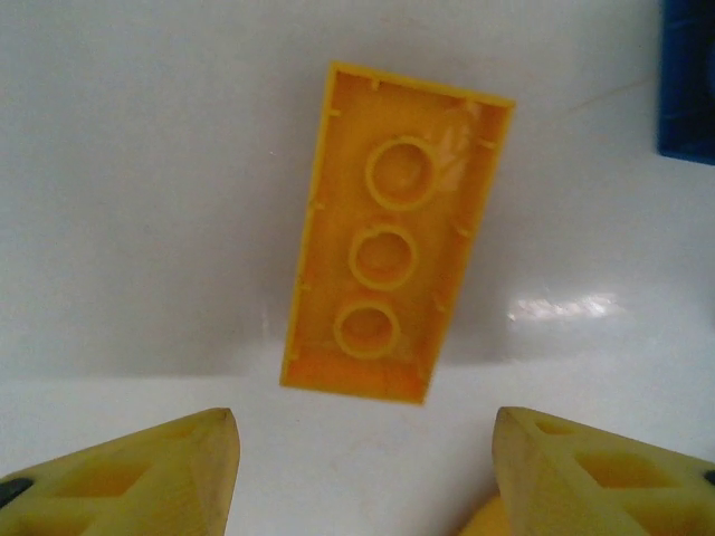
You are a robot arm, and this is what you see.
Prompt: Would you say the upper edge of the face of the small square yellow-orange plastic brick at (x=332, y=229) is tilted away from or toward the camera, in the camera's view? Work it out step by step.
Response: Normal (right, down, forward): x=0.04, y=0.38, z=-0.92
Result: toward the camera

